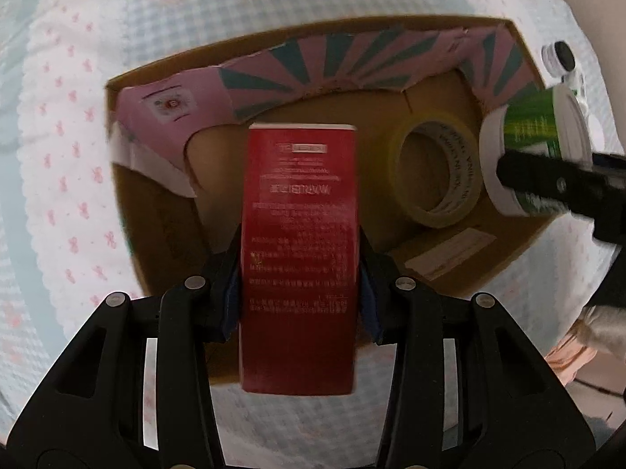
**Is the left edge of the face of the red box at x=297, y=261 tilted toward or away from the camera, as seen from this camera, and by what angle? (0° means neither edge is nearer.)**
3° toward the camera.

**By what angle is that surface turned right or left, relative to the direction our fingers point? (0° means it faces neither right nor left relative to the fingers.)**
3° right.

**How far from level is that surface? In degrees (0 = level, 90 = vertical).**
4°.

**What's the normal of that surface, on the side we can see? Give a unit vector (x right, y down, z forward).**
[0.10, 0.06, -0.99]

